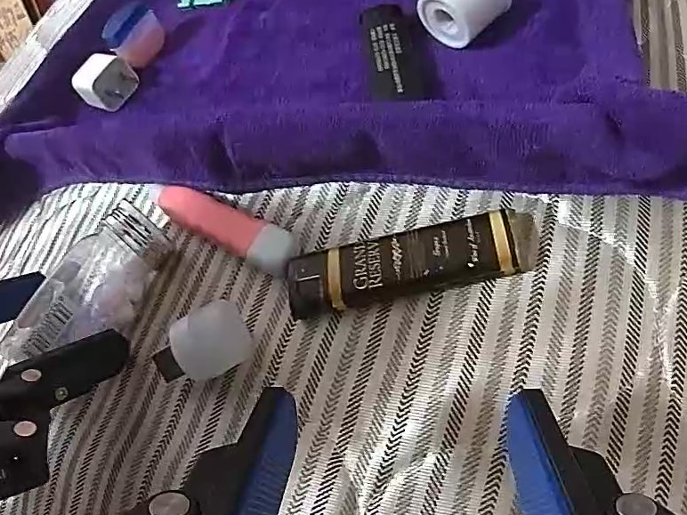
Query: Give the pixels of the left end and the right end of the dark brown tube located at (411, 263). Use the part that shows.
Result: (288, 293) and (535, 233)
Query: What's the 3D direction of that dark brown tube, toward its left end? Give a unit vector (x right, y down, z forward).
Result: x=-0.94, y=0.24, z=0.23
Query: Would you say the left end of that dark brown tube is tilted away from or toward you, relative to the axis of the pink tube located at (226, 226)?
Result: toward
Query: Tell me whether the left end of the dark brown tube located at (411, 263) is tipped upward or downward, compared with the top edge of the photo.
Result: down
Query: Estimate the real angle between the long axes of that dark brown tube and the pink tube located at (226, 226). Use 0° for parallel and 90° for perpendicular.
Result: 40 degrees
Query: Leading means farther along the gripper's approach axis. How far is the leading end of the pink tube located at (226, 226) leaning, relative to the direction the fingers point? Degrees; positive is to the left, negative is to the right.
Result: 58
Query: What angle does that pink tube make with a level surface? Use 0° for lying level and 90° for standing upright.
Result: 0 degrees
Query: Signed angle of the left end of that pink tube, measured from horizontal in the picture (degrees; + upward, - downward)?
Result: 27
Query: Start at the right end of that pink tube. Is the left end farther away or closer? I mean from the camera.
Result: farther away
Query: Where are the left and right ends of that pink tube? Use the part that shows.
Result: (159, 192) and (295, 261)
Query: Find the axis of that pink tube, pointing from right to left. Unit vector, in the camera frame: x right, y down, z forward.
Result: x=-0.77, y=-0.35, z=0.53
